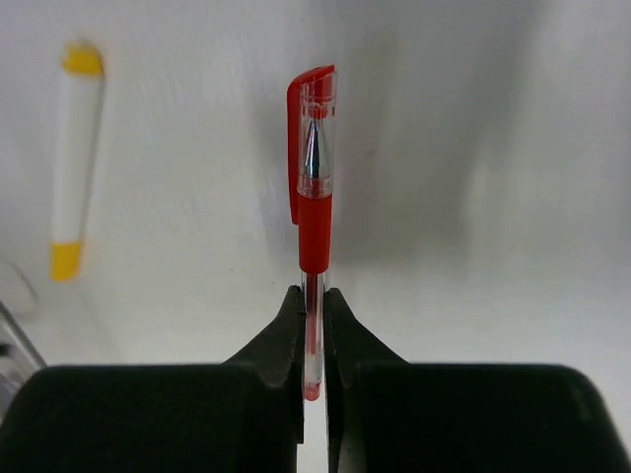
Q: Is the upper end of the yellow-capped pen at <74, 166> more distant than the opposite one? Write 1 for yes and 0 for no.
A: 0
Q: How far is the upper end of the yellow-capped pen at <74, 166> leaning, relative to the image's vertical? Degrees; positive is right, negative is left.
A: 5
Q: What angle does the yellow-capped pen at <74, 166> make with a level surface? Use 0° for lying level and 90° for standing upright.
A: 1°
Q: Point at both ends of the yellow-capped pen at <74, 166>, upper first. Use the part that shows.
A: <85, 44> and <63, 281>
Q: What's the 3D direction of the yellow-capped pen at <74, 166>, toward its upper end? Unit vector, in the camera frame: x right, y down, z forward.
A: x=0.42, y=-0.71, z=-0.56
